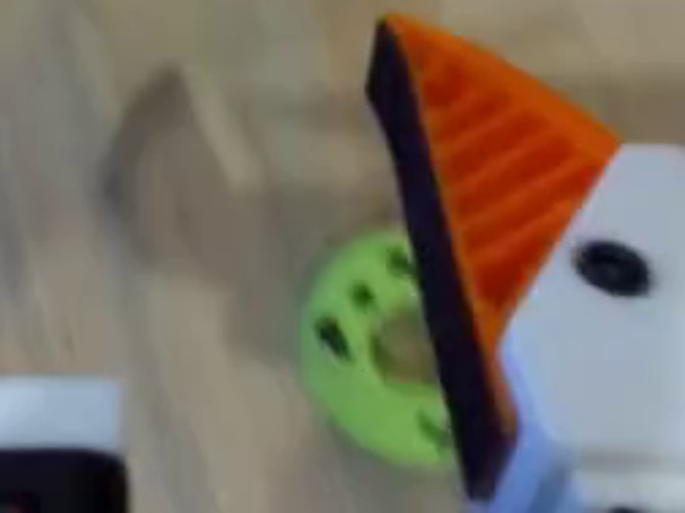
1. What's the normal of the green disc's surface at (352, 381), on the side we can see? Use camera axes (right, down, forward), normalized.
[-0.04, 0.19, -0.98]
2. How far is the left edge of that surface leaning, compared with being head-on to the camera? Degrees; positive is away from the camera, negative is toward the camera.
3
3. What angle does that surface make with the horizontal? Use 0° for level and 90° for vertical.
0°
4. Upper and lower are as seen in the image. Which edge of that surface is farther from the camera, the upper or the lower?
lower
